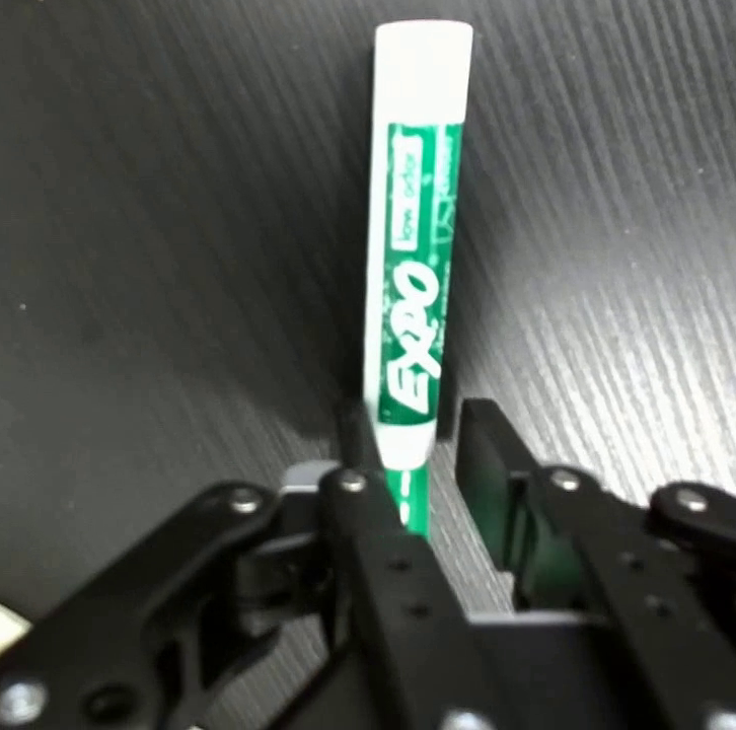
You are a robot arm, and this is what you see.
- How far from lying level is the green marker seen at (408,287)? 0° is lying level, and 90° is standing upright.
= 0 degrees
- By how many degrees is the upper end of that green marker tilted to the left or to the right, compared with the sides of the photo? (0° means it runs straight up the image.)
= right by 3 degrees
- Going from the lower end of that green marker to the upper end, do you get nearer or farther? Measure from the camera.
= nearer
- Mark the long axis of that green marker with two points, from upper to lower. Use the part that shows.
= (421,21) and (397,534)
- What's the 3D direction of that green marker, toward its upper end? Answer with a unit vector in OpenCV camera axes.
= [0.03, -0.95, -0.30]
